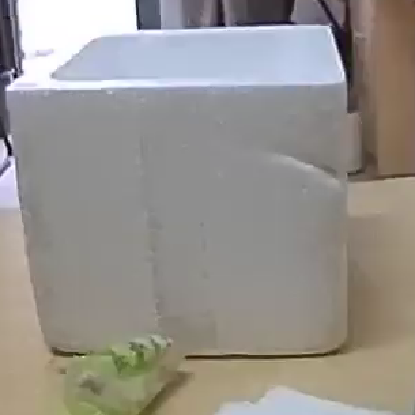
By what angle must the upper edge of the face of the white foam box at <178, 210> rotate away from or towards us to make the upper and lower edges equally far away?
Turn it away from us by 22 degrees

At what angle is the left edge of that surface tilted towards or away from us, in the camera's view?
Away from us by 7 degrees

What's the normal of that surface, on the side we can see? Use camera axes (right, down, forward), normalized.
[-0.09, 0.37, -0.93]

